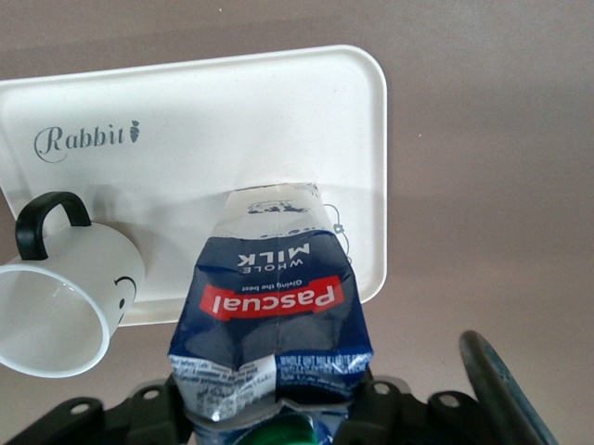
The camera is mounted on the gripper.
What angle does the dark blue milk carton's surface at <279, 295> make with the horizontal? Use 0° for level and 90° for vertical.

90 deg

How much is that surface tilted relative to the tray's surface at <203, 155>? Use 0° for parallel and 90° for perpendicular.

89 deg

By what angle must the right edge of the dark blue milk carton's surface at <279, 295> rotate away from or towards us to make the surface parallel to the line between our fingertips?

turn it away from us by 5 deg

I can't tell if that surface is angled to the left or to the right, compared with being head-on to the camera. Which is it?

to the left

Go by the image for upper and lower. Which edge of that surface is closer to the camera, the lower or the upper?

the lower edge

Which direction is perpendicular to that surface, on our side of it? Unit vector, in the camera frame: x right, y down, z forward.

x=-0.09, y=-0.91, z=-0.39

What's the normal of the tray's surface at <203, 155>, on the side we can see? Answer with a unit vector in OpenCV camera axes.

x=0.01, y=0.39, z=-0.92

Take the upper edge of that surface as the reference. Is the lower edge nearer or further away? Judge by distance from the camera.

further away

